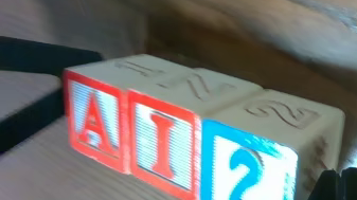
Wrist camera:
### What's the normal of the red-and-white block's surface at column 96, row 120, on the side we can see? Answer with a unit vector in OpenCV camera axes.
x=-0.74, y=0.23, z=-0.63

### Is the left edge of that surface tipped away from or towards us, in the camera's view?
away from us

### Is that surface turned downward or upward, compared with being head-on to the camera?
downward

